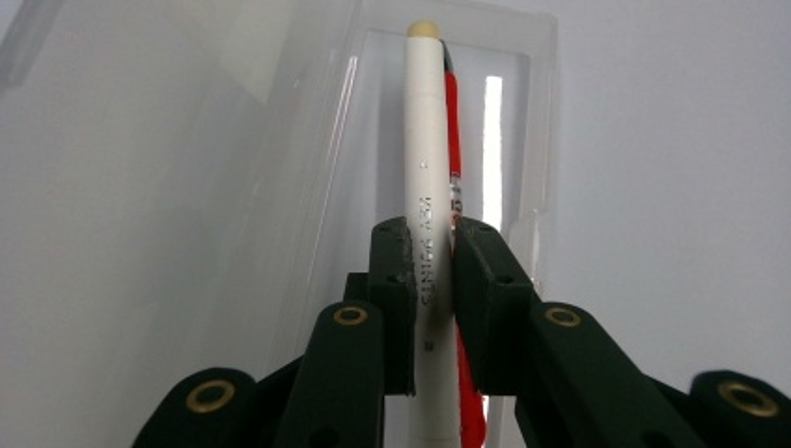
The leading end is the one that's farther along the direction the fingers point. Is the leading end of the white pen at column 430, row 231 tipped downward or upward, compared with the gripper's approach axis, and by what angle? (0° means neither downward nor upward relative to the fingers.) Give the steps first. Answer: Ends: upper column 419, row 21; lower column 441, row 447
Axis, lower to upper (right, down, forward): [-0.03, -0.97, 0.22]
Fingers: [0.00, -0.30, 0.95]
Result: 60° up
